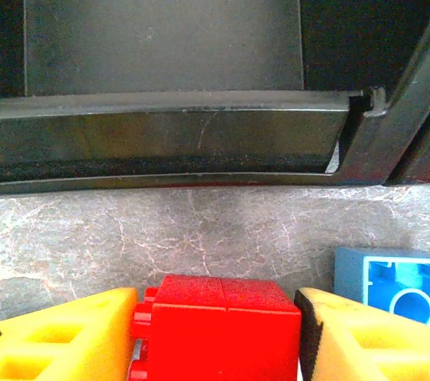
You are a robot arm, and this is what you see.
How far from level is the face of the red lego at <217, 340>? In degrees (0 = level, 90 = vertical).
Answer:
2°.
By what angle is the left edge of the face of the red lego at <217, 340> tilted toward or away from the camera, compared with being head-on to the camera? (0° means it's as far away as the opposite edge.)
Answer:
3° toward.
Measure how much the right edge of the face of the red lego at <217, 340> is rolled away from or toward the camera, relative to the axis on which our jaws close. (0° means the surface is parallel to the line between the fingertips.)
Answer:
2° away.
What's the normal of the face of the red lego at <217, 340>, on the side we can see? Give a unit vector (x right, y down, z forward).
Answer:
x=0.04, y=-0.03, z=-1.00
